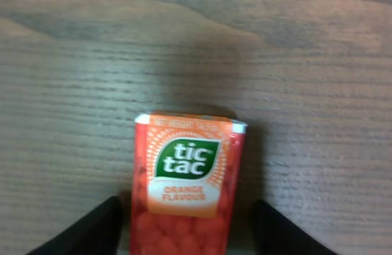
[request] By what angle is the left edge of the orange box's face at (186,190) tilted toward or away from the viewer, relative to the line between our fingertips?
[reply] Toward by 3 degrees
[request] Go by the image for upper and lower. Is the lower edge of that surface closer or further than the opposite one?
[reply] Further
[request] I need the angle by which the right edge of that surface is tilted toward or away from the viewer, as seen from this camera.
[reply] 0 degrees
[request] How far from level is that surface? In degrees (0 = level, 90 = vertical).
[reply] 1 degree
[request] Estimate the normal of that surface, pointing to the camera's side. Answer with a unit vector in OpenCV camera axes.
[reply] (0.04, 0.13, -0.99)
